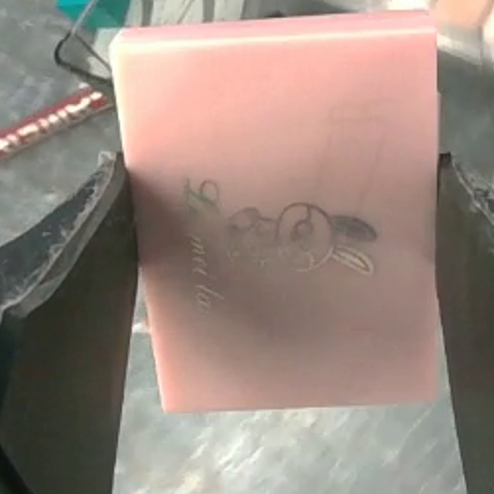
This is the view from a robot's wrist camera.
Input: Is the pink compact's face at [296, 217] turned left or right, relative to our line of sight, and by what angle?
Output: 0°
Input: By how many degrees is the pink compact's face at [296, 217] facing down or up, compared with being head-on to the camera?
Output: down by 27°
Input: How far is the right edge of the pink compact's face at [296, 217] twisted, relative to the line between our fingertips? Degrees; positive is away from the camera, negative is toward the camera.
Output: 0
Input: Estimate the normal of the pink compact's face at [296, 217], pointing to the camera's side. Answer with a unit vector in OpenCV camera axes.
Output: x=-0.05, y=0.49, z=-0.87
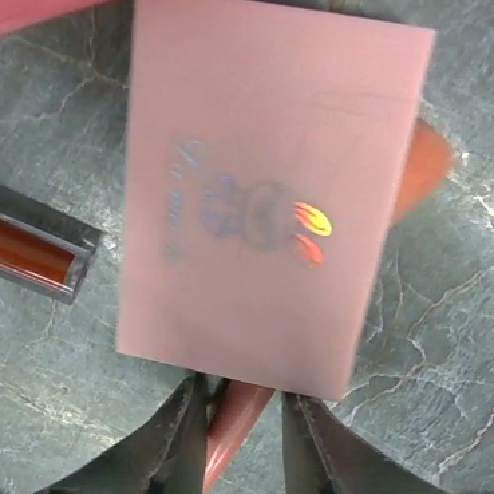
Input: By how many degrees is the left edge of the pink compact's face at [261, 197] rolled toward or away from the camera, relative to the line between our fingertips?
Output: away by 7°
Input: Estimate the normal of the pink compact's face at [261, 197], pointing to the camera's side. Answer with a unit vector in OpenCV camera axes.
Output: x=-0.12, y=0.29, z=-0.95
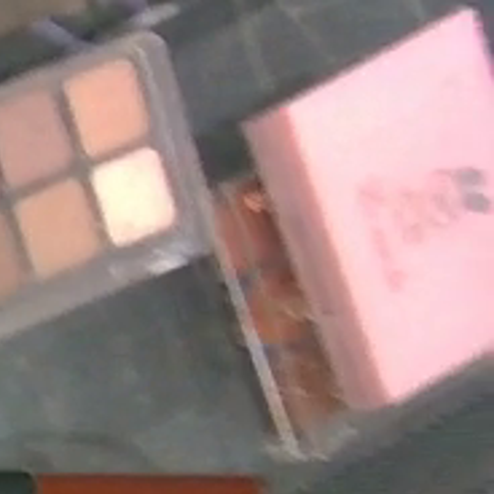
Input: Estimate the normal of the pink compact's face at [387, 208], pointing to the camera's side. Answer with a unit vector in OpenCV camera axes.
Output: x=0.69, y=-0.16, z=-0.71
